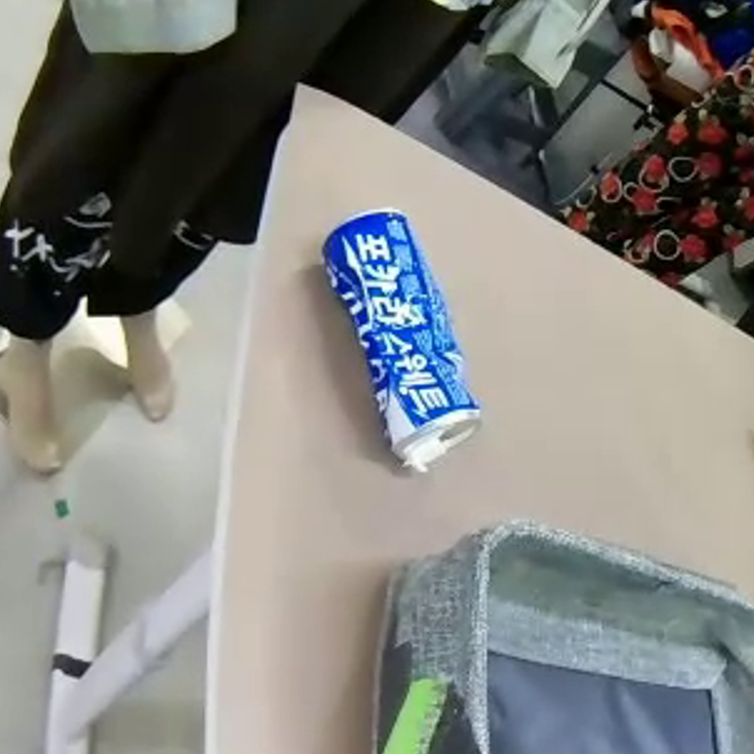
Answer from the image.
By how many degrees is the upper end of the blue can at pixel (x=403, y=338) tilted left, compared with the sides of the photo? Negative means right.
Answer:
19
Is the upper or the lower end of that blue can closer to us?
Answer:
lower
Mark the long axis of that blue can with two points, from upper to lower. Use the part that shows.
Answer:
(x=363, y=214) and (x=446, y=461)
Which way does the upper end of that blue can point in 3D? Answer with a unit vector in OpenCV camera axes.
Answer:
x=-0.30, y=-0.90, z=0.31
